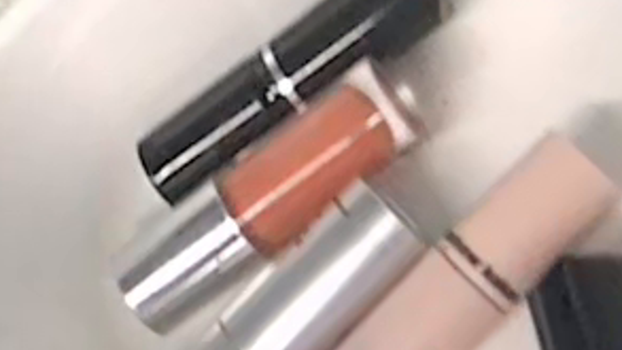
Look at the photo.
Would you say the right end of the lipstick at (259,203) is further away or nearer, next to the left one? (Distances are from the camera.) nearer
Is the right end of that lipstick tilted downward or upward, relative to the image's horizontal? up
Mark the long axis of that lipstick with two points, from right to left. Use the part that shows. (395,96) and (129,305)
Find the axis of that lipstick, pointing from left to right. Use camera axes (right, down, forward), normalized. (0.77, -0.58, -0.26)
